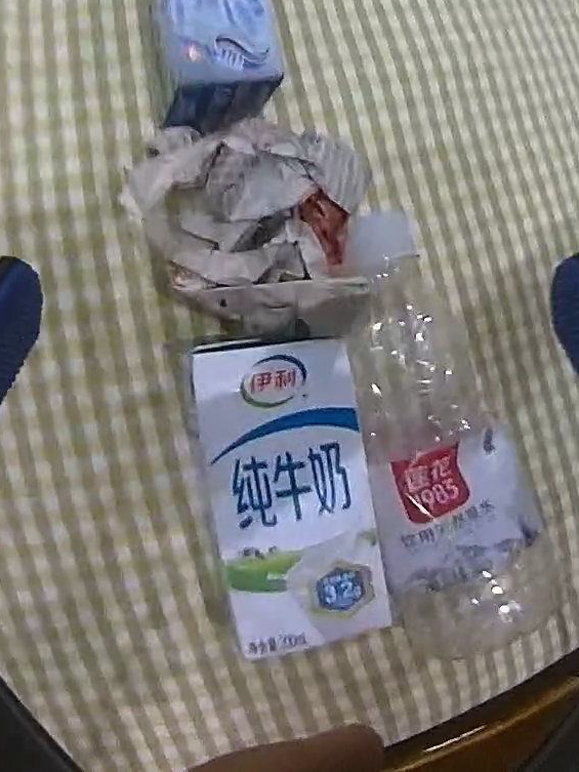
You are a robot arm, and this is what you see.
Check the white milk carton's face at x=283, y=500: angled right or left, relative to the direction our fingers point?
right
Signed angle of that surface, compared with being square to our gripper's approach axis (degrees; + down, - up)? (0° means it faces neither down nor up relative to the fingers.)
-42
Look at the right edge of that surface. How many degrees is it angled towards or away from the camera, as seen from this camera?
15° away
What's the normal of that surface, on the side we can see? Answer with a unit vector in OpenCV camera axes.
[0.27, 0.02, -0.96]
